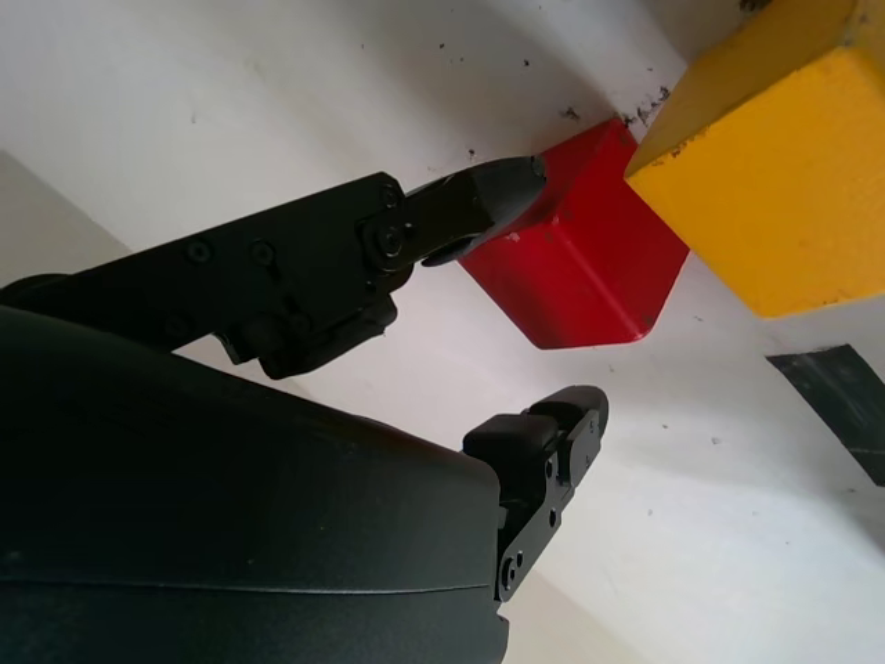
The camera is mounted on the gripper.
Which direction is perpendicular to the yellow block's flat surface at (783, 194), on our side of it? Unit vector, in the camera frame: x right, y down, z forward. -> (-0.53, 0.74, -0.42)
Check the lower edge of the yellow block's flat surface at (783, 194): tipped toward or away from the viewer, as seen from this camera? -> Away
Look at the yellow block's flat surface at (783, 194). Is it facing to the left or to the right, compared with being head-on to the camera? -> Left
